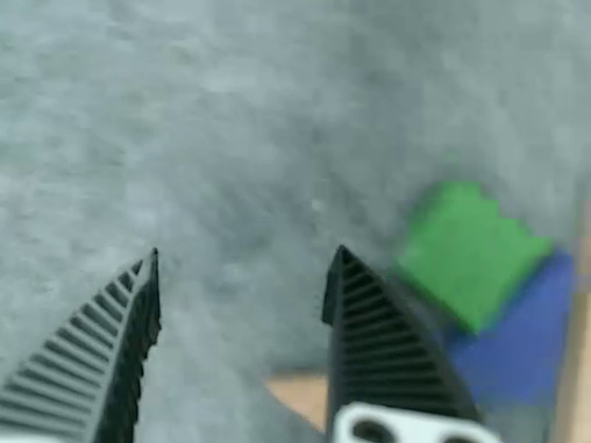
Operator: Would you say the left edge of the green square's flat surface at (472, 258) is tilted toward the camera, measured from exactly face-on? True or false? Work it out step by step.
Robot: Normal (right, down, forward): x=0.24, y=0.02, z=-0.97
Result: True.
